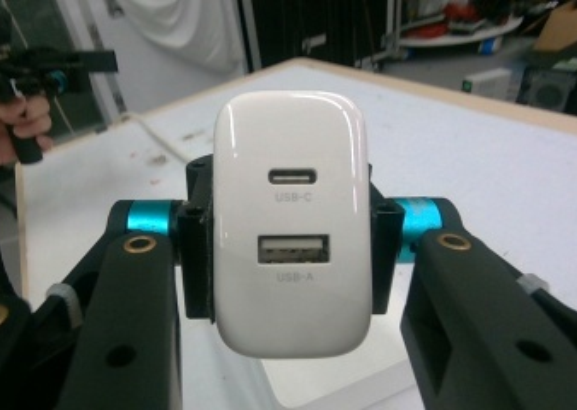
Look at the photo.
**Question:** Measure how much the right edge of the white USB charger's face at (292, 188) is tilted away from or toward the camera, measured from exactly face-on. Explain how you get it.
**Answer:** Normal (right, down, forward): (0.09, -0.06, -0.99)
Result: 6° away from the camera

